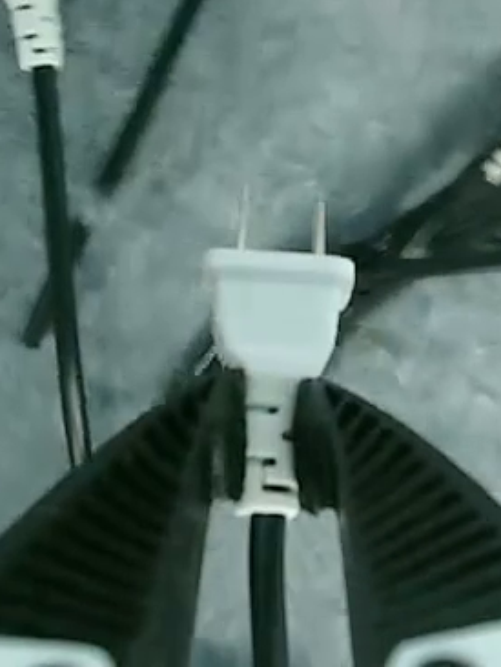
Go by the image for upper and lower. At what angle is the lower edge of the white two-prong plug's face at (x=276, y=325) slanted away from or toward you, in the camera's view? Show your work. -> Normal (right, down, forward): [-0.09, -0.11, -0.99]
Result: 7° toward me
